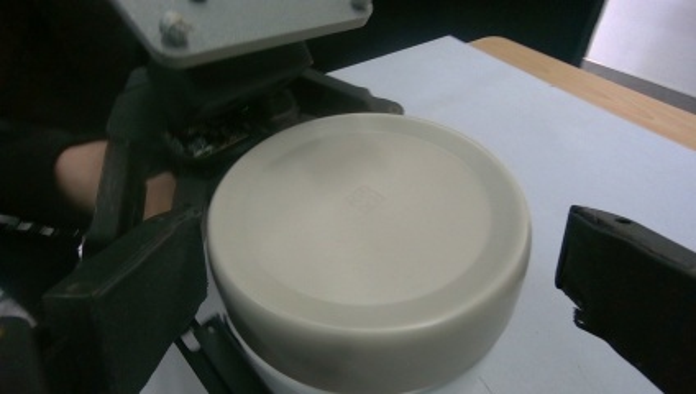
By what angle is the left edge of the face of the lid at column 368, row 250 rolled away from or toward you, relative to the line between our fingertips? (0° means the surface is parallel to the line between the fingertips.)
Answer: 1 degree away
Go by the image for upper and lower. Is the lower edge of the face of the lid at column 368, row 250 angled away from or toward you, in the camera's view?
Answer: toward
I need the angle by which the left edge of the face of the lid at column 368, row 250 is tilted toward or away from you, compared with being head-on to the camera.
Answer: 3 degrees toward
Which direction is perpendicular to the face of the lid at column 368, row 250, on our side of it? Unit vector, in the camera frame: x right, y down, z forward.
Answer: x=0.00, y=-0.66, z=-0.75
